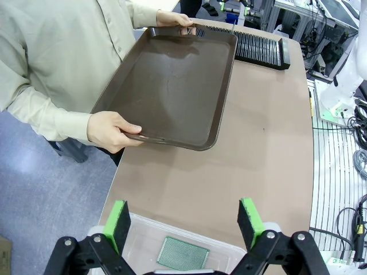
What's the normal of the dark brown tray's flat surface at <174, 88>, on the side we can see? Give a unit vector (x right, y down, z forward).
(-0.10, -0.46, -0.88)

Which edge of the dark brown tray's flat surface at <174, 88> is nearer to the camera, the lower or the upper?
the lower edge

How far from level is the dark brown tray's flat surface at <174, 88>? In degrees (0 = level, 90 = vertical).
5 degrees

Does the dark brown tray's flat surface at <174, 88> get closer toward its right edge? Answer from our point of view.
yes

